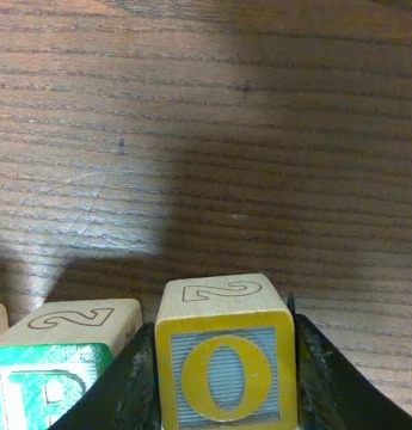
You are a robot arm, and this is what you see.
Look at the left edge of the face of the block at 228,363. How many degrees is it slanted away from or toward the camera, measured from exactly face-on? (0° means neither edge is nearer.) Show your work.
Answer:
Normal (right, down, forward): [0.00, -0.01, -1.00]
Result: 4° toward
